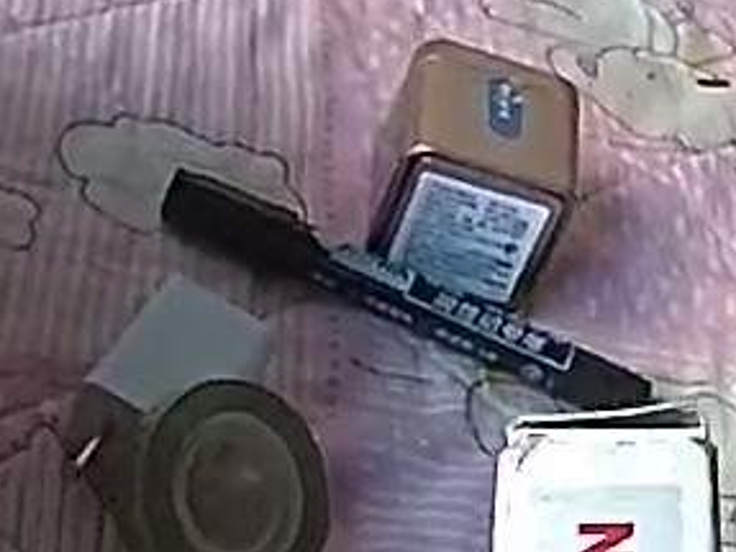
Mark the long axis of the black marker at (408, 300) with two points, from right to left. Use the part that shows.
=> (653, 408) and (164, 193)
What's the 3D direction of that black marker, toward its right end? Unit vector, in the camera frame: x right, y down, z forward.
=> x=0.92, y=0.40, z=0.03
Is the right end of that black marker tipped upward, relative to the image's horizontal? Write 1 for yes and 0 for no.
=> 0
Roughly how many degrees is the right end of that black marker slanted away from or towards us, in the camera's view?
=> away by 4 degrees
